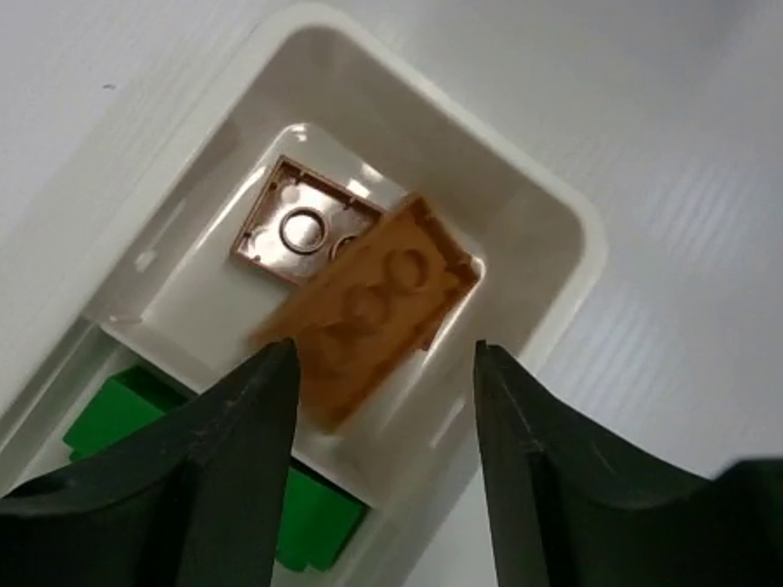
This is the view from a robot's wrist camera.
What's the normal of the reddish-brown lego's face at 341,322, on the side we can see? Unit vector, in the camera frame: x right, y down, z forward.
x=0.32, y=-0.08, z=-0.95
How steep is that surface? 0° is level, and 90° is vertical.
10 deg
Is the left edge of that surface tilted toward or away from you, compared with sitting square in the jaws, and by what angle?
20 deg toward
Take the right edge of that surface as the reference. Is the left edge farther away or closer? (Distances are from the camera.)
closer
